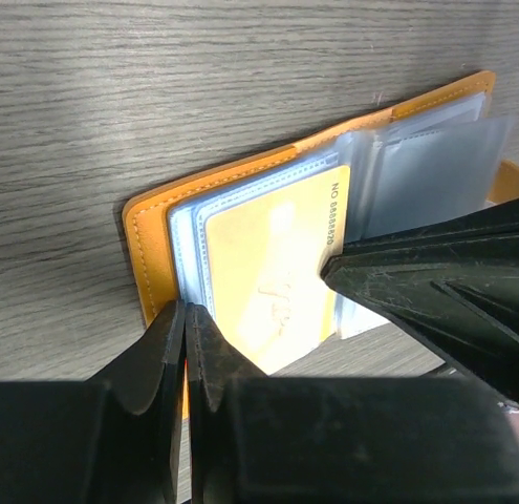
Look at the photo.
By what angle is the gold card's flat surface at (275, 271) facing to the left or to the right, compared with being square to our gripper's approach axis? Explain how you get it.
Normal (right, down, forward): x=0.59, y=0.46, z=-0.67
Fingers: x=-0.10, y=-0.76, z=0.64
Result: right by 30 deg
